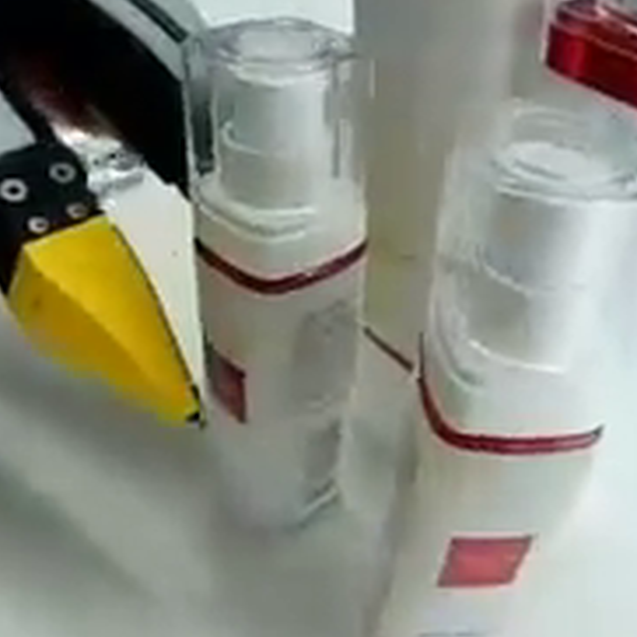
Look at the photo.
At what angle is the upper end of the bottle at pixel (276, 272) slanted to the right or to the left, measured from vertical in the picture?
0 degrees.

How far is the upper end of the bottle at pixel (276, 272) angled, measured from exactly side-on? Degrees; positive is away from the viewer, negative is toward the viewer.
-34

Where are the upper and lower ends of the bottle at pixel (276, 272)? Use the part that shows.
(269, 19) and (271, 526)

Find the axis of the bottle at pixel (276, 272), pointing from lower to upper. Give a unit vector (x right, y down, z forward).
x=0.04, y=-0.83, z=-0.55

